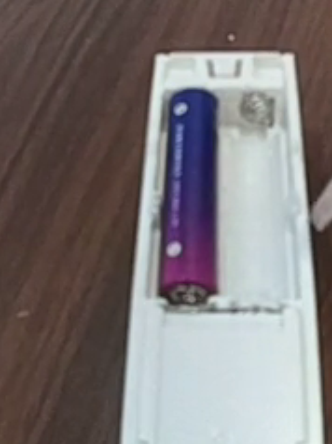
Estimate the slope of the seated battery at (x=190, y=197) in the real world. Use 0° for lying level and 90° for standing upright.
1 degree
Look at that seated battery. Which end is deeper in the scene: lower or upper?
the upper end
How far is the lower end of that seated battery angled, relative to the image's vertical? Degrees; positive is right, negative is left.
-1
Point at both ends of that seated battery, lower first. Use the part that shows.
(x=188, y=305) and (x=193, y=88)
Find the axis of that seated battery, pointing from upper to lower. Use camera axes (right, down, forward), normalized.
(-0.04, 0.83, -0.55)
